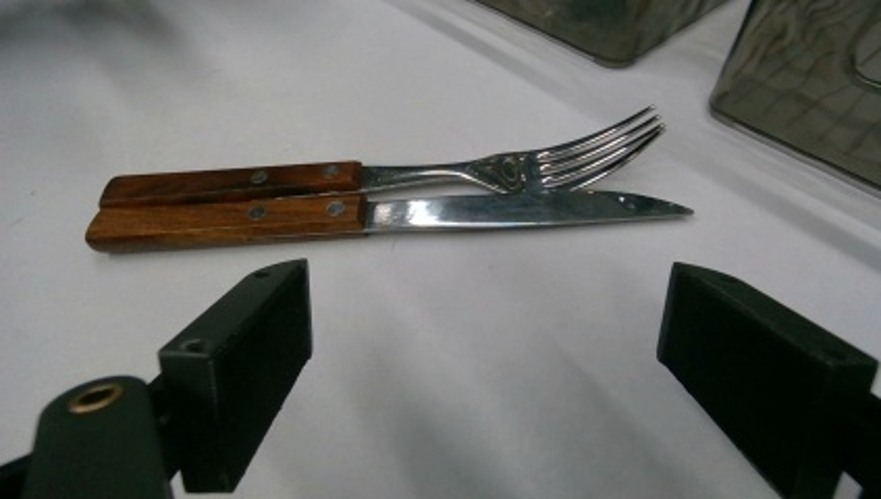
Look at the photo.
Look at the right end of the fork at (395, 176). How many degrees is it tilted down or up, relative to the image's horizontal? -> 3° up
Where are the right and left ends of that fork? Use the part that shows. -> (663, 162) and (97, 192)
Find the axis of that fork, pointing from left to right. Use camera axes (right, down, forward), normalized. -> (1.00, -0.05, 0.00)
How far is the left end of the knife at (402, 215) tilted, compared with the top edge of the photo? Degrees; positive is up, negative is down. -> -3
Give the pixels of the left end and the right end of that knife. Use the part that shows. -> (85, 230) and (690, 202)
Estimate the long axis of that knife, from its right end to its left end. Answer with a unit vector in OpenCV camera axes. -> (-1.00, 0.05, 0.01)
